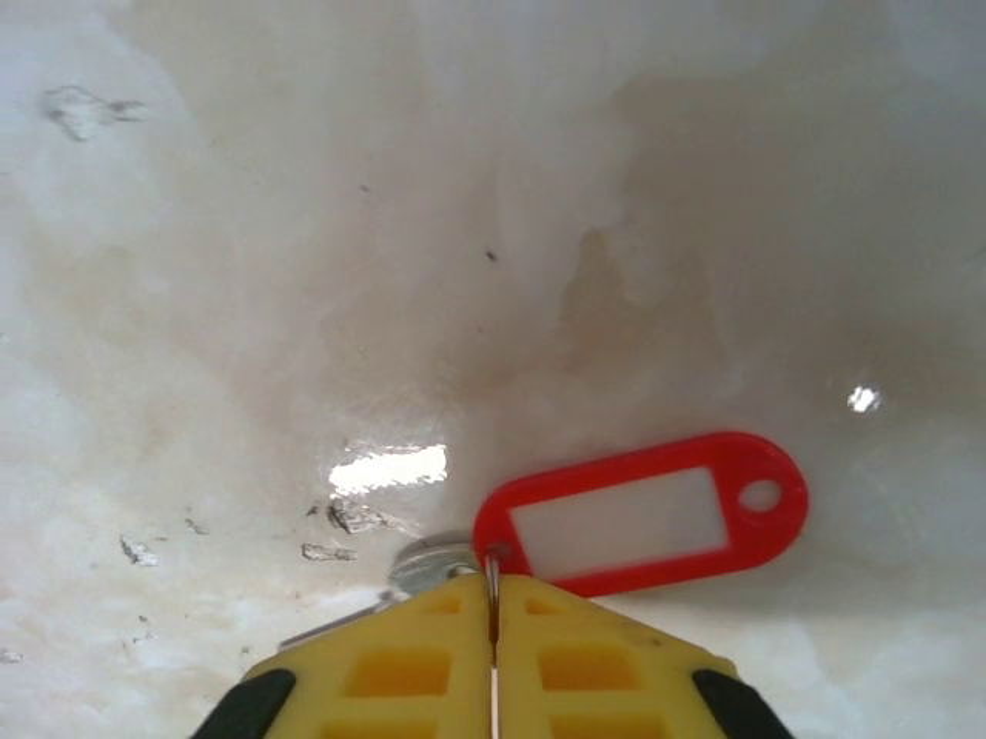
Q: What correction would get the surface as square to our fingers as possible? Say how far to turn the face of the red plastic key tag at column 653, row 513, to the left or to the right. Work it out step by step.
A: Normal (right, down, forward): [-0.18, 0.34, -0.92]
Fingers: [0.00, -0.43, 0.91]
Result: turn it right by 11°
